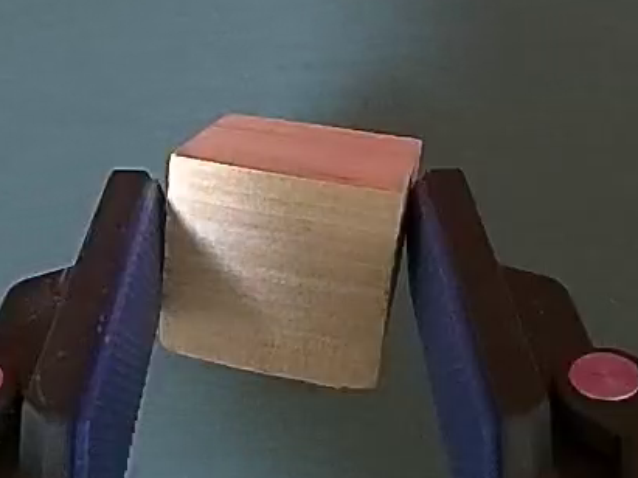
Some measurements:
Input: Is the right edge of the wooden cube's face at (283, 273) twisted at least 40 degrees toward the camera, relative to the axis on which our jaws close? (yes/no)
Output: no
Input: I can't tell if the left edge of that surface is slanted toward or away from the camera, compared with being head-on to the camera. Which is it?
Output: away
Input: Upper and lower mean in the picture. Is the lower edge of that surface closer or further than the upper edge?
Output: further
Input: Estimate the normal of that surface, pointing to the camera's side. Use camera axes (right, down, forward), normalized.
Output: x=-0.23, y=0.43, z=-0.87
